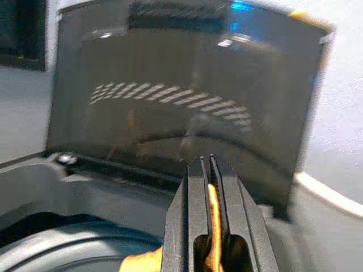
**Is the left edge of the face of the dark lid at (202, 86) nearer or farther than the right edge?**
Farther

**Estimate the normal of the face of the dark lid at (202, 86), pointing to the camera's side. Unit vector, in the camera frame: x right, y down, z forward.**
(-0.30, 0.13, -0.94)

